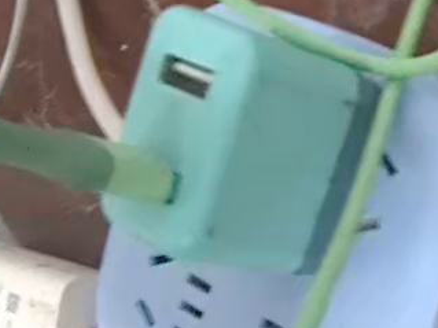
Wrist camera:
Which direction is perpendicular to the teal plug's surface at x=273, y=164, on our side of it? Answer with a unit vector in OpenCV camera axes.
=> (0.67, 0.31, -0.68)
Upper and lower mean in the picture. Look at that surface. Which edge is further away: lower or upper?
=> Lower
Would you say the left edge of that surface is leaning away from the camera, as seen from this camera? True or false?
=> False
